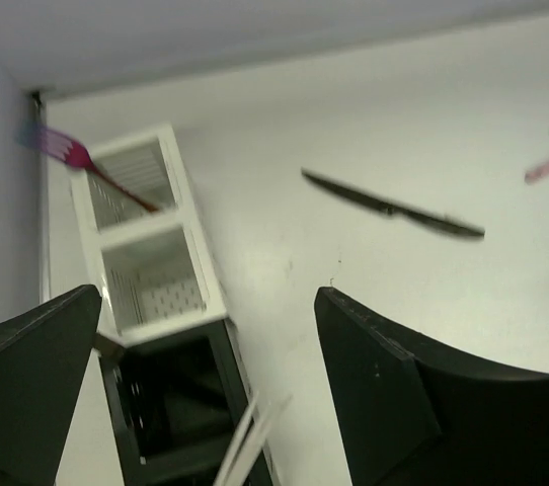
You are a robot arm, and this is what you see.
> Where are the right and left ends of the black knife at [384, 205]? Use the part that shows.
[483, 238] and [298, 176]
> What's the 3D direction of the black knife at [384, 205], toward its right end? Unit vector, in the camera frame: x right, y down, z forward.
x=0.94, y=0.35, z=-0.06
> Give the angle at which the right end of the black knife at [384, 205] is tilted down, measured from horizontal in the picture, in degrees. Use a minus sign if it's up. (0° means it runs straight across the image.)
19
